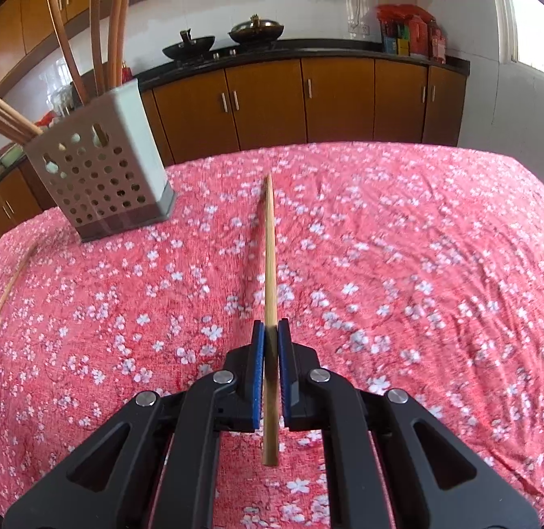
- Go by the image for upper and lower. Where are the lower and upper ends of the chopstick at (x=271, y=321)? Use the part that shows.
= (x=272, y=466) and (x=269, y=175)
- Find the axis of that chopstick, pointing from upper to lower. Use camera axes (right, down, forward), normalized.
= [0.01, 0.75, -0.66]
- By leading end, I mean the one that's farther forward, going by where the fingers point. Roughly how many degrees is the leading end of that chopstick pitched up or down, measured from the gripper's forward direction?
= up by 34°
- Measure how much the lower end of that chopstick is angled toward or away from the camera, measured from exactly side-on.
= toward by 42°
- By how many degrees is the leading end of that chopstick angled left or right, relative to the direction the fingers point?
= left by 1°
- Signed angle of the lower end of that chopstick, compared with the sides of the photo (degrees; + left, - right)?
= -1
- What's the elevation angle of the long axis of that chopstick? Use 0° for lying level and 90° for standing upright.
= 0°
